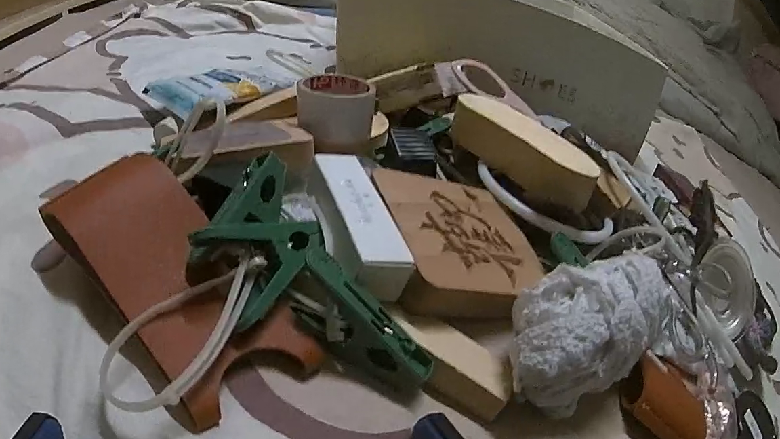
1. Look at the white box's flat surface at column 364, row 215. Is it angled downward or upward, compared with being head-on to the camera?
Up.
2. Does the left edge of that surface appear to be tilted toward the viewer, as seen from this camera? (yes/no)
Yes.
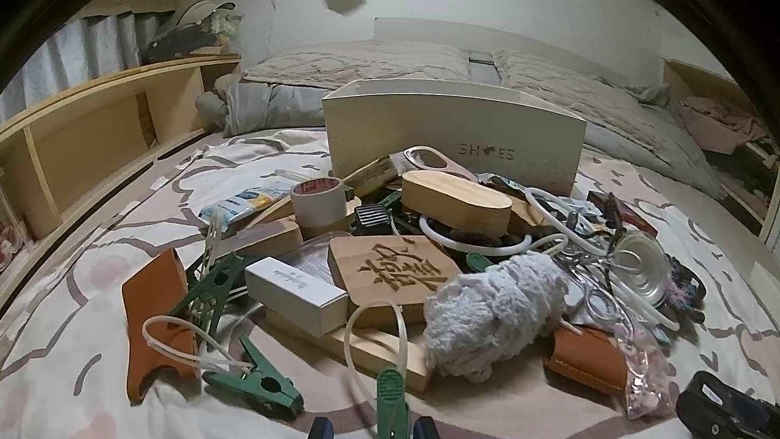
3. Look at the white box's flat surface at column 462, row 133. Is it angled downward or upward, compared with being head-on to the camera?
Down.
